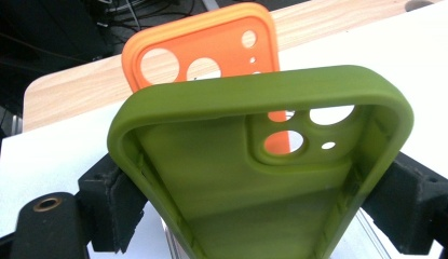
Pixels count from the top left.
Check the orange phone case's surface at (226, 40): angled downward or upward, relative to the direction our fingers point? down
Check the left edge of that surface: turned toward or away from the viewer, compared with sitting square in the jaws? toward
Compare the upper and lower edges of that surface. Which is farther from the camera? lower
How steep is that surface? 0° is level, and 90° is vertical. 62°
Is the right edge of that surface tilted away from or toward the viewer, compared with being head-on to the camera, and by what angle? 9° away
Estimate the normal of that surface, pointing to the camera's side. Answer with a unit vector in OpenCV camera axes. (0.15, 0.53, -0.83)
